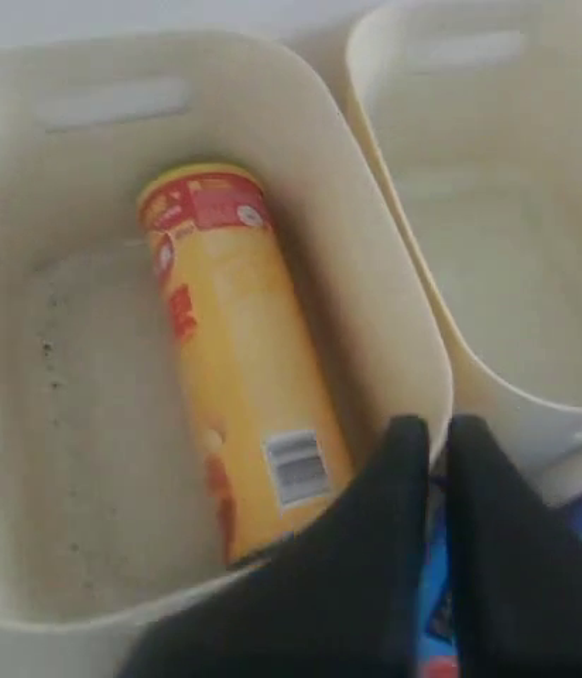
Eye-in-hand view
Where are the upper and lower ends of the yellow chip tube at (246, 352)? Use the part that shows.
(194, 164) and (297, 539)

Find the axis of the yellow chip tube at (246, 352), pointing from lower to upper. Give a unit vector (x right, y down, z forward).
[-0.26, -0.83, 0.50]

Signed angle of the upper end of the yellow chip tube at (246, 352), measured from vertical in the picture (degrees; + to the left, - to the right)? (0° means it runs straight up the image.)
15

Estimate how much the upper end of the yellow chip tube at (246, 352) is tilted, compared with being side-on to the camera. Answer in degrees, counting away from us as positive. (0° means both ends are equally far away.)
32

